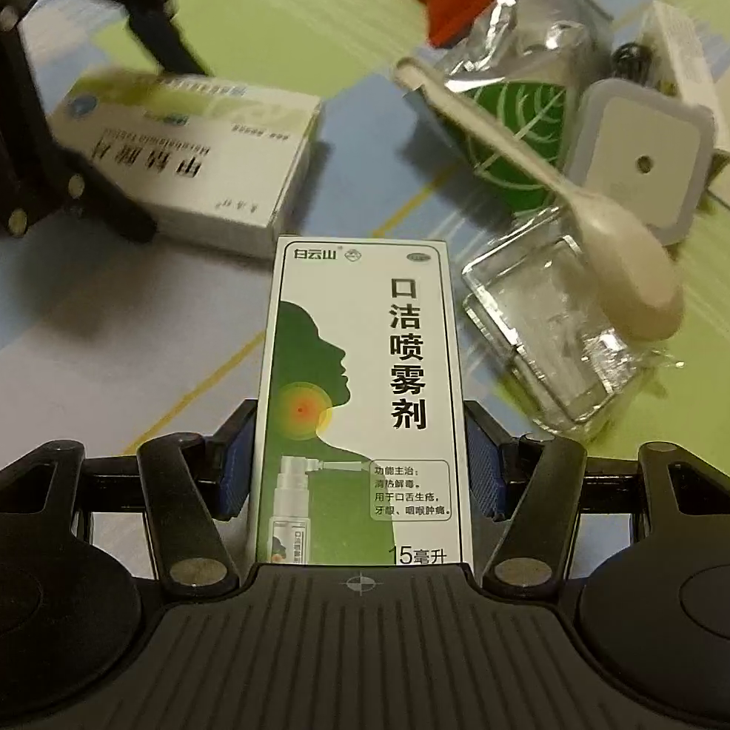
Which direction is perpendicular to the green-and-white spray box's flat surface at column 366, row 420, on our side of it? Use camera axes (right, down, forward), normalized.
[0.02, -0.46, -0.89]

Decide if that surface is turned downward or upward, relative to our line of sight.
Upward

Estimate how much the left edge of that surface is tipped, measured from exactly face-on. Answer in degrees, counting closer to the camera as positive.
2

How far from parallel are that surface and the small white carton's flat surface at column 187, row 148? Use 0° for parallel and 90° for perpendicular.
11°

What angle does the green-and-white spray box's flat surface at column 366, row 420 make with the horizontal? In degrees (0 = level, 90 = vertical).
9°

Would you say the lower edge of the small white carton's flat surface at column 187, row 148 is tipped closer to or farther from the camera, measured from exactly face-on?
Closer to the camera

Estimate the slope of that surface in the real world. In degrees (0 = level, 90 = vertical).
2°

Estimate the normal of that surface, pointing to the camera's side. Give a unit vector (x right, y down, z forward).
[0.04, -0.28, -0.96]

